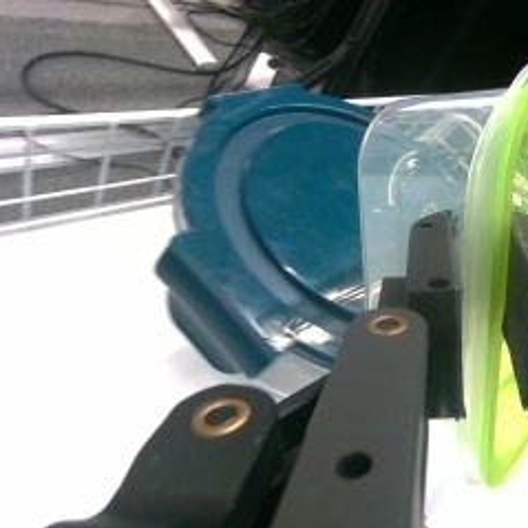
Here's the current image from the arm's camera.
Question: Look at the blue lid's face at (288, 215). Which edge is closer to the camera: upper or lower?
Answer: the lower edge

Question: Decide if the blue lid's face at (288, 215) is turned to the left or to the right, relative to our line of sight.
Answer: to the right

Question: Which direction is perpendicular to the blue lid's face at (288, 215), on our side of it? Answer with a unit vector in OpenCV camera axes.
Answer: (0.32, -0.52, -0.79)

